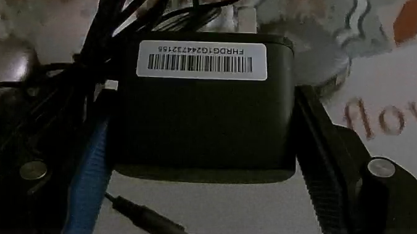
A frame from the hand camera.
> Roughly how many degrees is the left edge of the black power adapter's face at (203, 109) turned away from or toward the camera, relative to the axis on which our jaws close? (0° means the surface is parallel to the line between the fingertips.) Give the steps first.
Normal (right, down, forward): (-0.04, -0.14, -0.99)
Line between the fingertips: (1.00, 0.00, 0.01)
Result: 3° away
